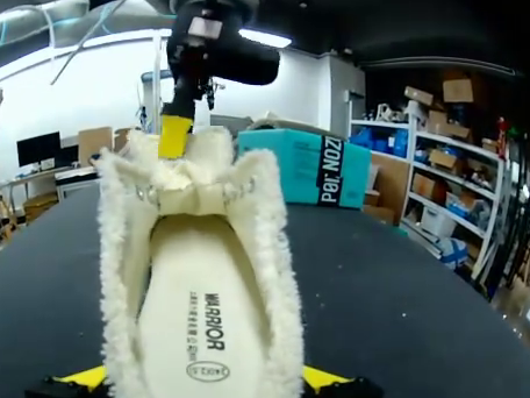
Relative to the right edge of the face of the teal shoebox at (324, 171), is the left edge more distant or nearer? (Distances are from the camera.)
nearer

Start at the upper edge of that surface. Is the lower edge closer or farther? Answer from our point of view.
farther

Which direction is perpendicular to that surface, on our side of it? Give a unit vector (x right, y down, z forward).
[0.35, 0.24, -0.91]

